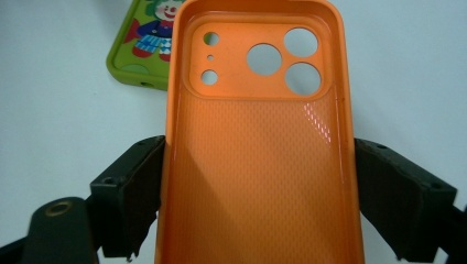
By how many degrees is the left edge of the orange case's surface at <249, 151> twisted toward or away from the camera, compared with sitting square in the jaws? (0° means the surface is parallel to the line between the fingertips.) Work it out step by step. Normal (right, down, forward): (-0.01, -0.24, -0.97)
Line between the fingertips: (1.00, 0.01, 0.01)
Result: away from the camera by 1 deg
